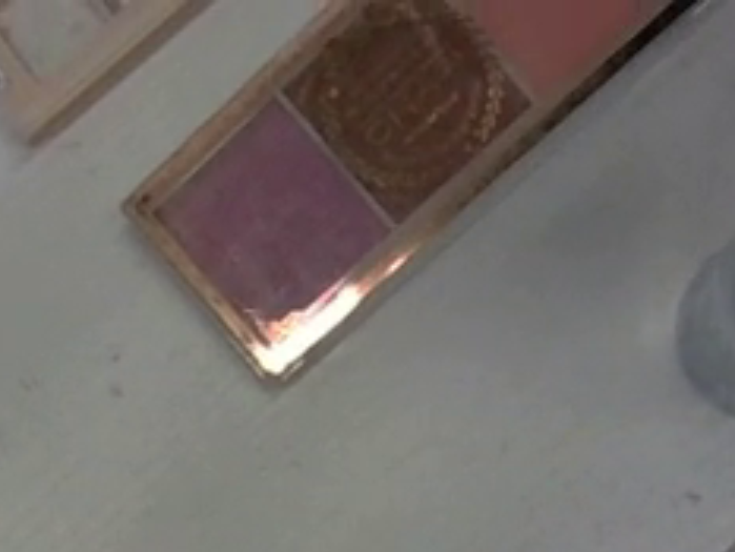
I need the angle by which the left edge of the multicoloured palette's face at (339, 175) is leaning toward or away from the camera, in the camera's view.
2 degrees toward
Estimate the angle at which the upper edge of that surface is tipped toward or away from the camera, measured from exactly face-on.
18 degrees away
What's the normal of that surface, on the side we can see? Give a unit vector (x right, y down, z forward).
(0.07, -0.25, -0.97)
